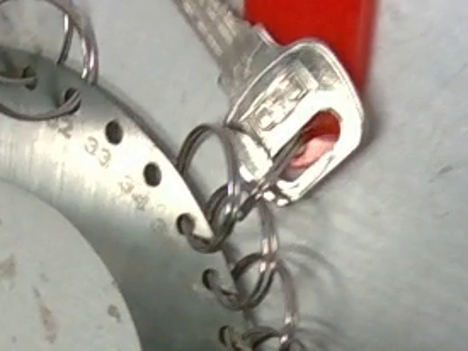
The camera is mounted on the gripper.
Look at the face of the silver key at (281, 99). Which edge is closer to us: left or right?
The right edge.
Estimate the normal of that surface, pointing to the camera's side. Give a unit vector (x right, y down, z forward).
[-0.52, 0.10, -0.85]
